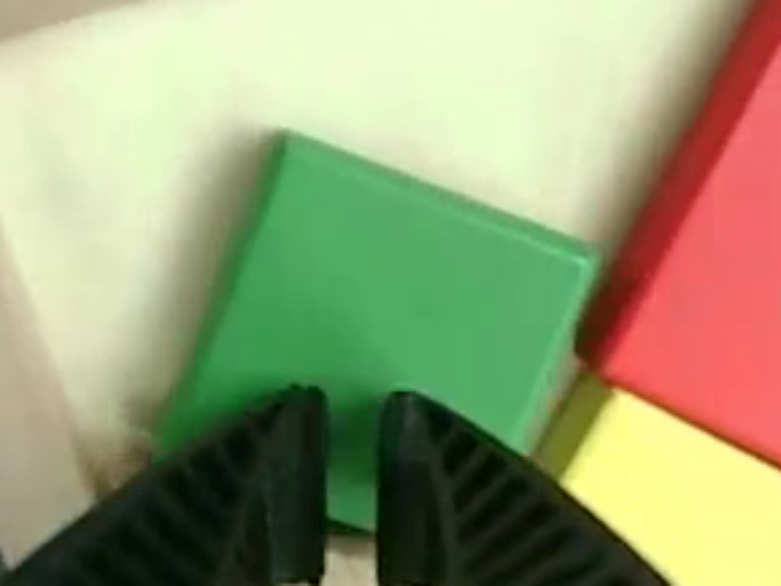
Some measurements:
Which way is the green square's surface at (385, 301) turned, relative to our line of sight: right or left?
right
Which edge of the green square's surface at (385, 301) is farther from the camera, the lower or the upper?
the lower edge
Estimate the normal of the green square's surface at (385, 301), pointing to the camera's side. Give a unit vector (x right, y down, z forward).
[0.15, 0.25, -0.96]
